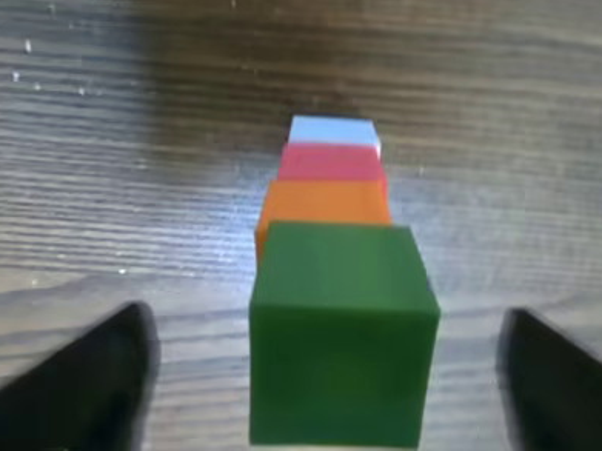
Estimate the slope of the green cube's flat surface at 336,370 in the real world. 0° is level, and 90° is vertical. 2 degrees
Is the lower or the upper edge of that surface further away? Lower
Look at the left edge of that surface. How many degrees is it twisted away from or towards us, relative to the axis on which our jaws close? 0 degrees
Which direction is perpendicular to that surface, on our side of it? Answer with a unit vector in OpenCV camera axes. x=-0.06, y=0.39, z=-0.92
